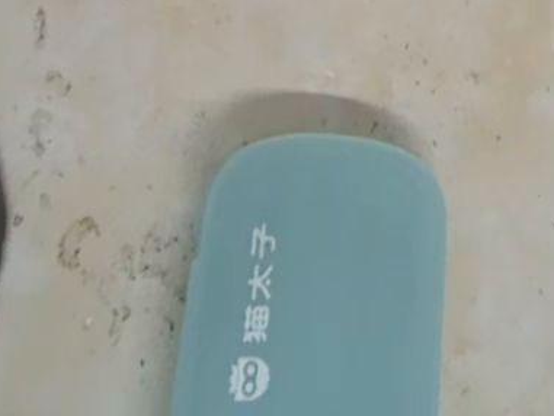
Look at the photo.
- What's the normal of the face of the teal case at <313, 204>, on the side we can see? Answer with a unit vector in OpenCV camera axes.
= [0.12, 0.07, -0.99]
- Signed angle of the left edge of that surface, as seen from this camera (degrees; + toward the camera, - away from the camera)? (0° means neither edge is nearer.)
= 9
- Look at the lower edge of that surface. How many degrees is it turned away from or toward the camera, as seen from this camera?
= away from the camera by 4°
